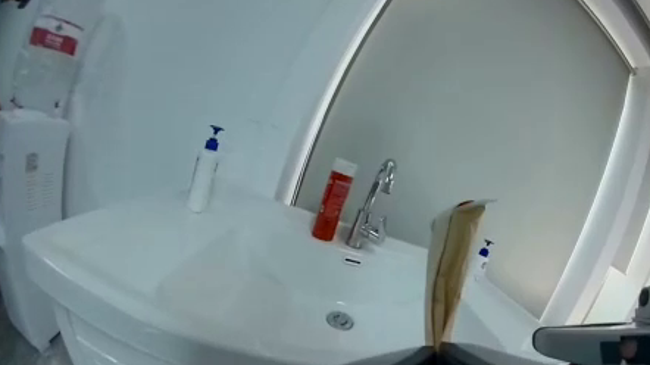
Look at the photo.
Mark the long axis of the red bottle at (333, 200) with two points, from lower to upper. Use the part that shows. (321, 239) and (347, 161)
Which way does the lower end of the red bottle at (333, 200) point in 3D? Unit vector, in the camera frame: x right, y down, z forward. x=-0.32, y=0.94, z=0.12
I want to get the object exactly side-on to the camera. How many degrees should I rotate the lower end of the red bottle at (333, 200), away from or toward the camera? Turn it 11° toward the camera
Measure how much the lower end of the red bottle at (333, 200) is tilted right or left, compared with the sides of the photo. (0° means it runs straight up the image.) 19° left
